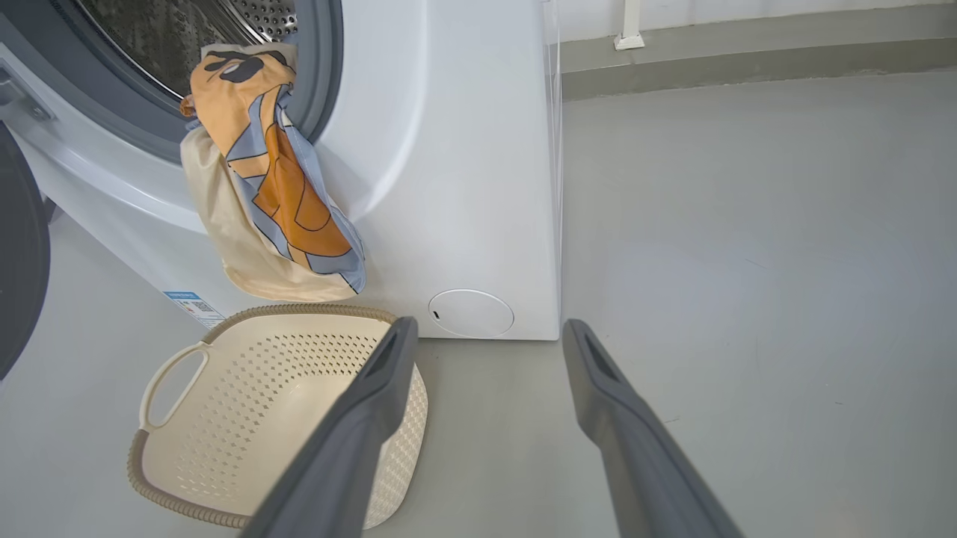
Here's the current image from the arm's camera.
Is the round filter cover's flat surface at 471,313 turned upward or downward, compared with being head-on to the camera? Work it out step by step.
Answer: Normal (right, down, forward): x=-0.13, y=0.75, z=-0.65
Result: Down
